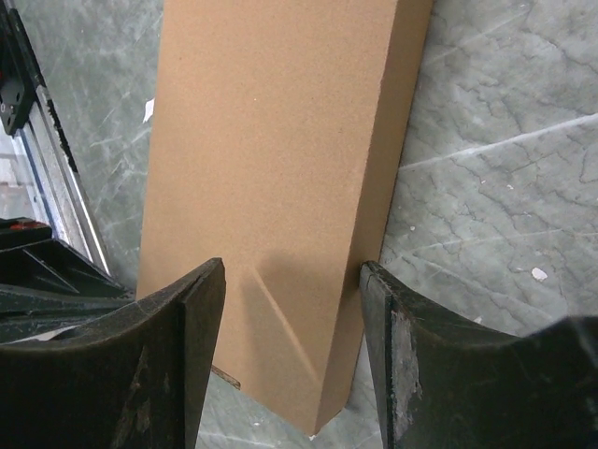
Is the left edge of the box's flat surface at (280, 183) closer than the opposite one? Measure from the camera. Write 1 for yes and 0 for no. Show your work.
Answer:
Normal (right, down, forward): x=-0.57, y=0.06, z=-0.82
Result: 0
